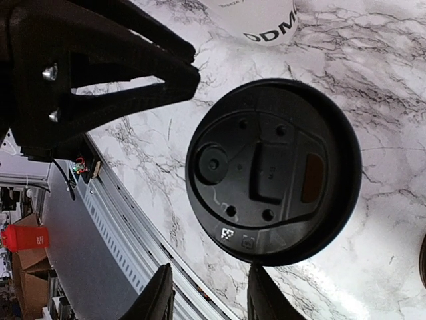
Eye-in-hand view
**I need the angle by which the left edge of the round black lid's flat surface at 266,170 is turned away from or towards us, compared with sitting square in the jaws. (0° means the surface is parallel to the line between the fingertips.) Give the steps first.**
Normal (right, down, forward): (-0.54, -0.11, -0.83)
Line between the fingertips: (1.00, -0.01, 0.02)
Result: 34 degrees away.

